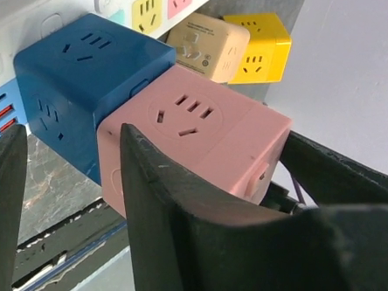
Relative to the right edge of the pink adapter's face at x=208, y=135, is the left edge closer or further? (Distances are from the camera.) Closer
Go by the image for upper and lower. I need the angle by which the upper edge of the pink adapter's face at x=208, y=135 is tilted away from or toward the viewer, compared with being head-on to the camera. 41° away from the viewer
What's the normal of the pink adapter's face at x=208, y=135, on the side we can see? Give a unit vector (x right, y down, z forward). x=0.12, y=-0.63, z=-0.77
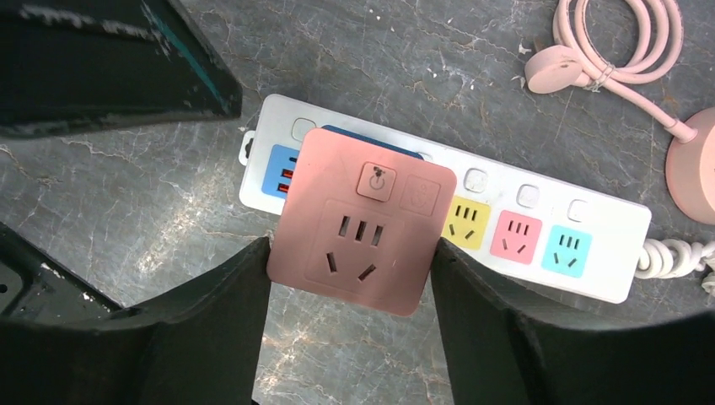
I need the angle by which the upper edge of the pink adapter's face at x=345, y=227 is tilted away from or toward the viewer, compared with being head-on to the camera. 8° toward the viewer
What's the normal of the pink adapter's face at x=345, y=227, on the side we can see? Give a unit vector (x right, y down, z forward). x=0.06, y=0.06, z=-1.00
